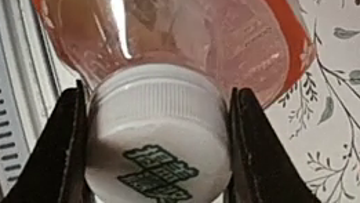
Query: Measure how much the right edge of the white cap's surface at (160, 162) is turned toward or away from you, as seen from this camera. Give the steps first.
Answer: Normal (right, down, forward): (-0.02, 0.58, -0.81)
Result: 5° toward
